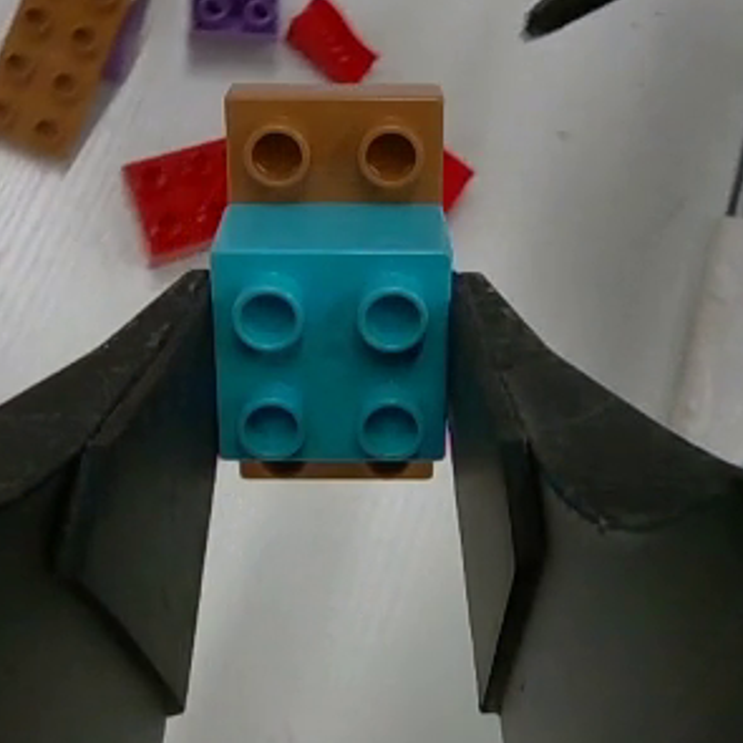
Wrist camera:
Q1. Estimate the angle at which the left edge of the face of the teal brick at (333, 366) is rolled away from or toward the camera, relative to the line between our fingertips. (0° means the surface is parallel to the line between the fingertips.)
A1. away by 1°

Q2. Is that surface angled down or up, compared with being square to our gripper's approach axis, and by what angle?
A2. up by 37°

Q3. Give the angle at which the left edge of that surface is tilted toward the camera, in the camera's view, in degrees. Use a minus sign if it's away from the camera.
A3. -3

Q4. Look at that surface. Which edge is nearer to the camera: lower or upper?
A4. upper

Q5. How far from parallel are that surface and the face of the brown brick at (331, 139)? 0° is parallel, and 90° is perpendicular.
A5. 3°

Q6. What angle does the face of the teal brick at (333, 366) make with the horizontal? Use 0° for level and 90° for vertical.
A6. 35°

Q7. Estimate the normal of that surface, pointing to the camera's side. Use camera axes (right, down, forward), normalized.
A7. x=-0.01, y=0.42, z=-0.91

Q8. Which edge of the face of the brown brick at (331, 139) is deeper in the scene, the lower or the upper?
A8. lower

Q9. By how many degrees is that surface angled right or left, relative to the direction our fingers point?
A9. right by 2°

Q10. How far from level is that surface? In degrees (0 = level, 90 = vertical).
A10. 32°

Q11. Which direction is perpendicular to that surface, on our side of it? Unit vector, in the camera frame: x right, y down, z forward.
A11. x=0.03, y=0.39, z=-0.92

